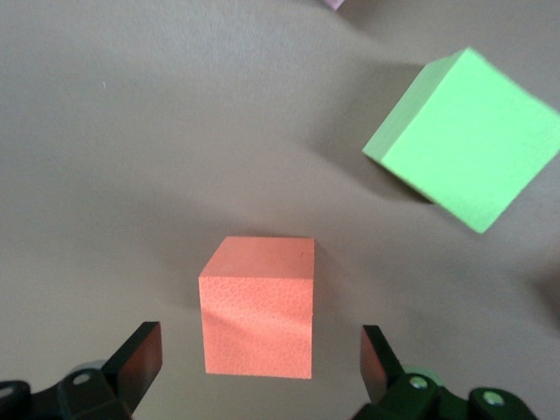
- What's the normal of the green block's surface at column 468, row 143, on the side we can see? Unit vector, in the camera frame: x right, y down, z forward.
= (-0.08, 0.22, -0.97)
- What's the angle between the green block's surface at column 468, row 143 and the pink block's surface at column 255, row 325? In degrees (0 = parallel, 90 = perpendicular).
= 0 deg
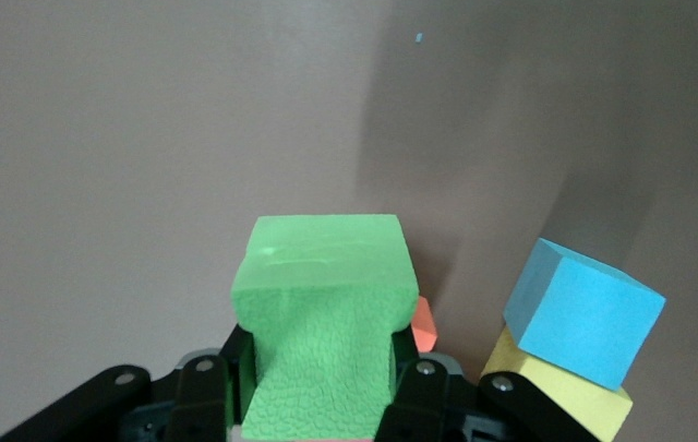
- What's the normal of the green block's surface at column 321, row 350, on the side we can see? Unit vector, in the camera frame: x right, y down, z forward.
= (0.02, 0.35, -0.94)
